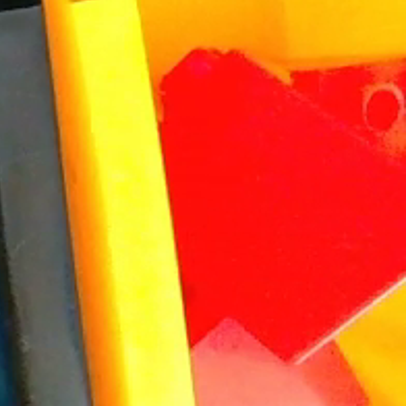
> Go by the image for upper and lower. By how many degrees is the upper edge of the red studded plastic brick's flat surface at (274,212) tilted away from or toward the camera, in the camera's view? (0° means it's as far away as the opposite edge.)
toward the camera by 3°
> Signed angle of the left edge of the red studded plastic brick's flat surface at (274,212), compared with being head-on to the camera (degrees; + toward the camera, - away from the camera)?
-3
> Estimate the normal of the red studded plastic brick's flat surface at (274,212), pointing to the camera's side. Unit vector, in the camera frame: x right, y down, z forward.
[-0.12, 0.04, -0.99]
